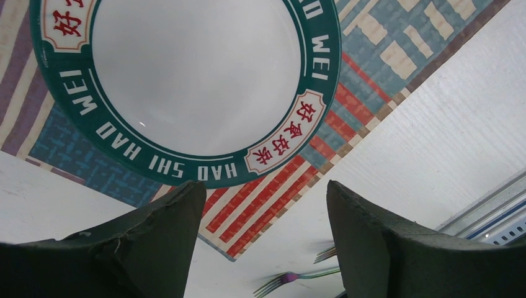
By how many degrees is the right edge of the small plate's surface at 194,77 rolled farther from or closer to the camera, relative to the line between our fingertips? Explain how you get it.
Normal (right, down, forward): x=0.09, y=0.51, z=-0.85
Line between the fingertips: x=1.00, y=0.00, z=-0.02
Result: Farther from the camera by 6 degrees
